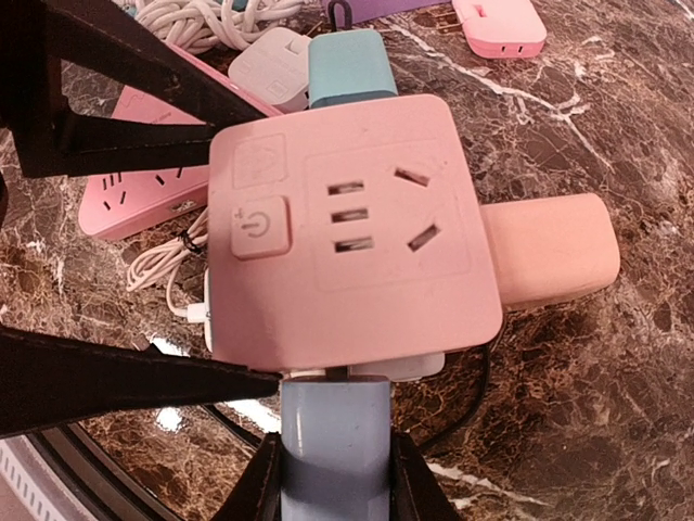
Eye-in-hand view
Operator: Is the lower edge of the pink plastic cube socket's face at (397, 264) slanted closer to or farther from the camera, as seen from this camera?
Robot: Closer
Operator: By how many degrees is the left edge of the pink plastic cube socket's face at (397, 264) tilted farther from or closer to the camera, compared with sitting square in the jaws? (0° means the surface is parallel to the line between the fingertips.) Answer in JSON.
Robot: {"direction": "farther", "degrees": 6}
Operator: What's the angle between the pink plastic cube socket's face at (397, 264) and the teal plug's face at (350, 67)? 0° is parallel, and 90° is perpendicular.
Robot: 2 degrees
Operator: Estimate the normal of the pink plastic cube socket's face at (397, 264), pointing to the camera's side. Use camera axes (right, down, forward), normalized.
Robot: x=-0.08, y=-0.26, z=-0.96
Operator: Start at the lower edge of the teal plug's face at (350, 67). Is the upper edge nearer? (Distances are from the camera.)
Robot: No
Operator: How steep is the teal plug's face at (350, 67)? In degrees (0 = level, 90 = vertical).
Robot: 6 degrees
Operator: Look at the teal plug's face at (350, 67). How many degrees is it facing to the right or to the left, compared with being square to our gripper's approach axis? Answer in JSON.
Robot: {"direction": "left", "degrees": 6}
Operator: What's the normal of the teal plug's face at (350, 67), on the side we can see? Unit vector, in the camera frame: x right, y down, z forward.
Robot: x=-0.07, y=-0.29, z=-0.95
